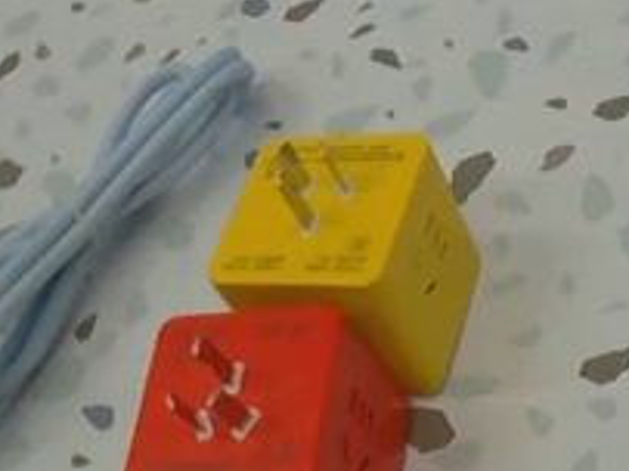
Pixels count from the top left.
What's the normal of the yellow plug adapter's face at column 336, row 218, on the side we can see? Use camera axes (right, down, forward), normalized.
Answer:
(-0.39, -0.63, -0.68)
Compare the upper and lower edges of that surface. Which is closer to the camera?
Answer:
lower
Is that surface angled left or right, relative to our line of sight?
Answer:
left
